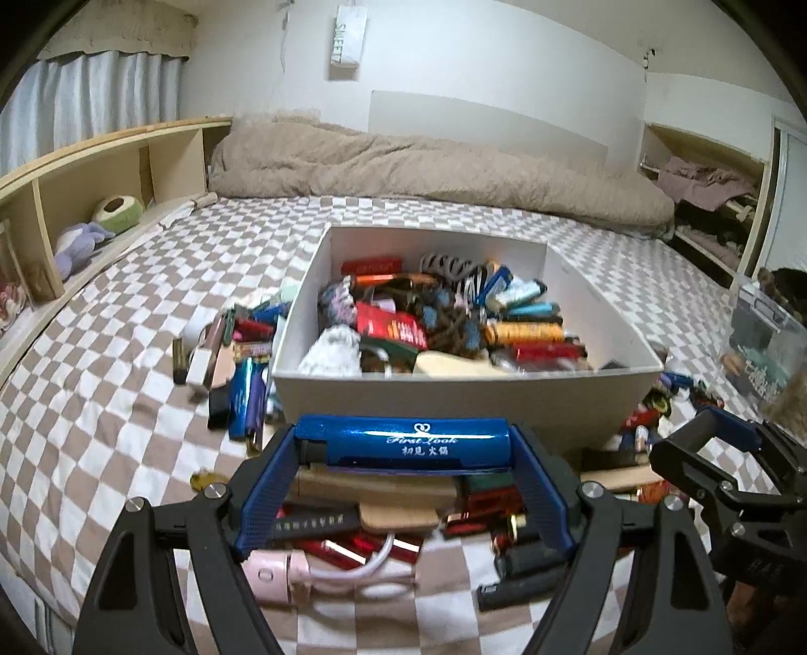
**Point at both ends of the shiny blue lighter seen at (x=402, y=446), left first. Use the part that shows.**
(x=293, y=439) and (x=512, y=444)

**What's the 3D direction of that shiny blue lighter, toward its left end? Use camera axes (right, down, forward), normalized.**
[-1.00, -0.03, -0.01]

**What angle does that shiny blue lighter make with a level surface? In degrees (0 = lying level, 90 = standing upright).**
3 degrees.

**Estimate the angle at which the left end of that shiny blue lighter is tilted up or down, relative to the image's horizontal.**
Up by 2 degrees.

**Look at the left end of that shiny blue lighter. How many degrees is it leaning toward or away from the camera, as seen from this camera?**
Toward the camera by 1 degree.

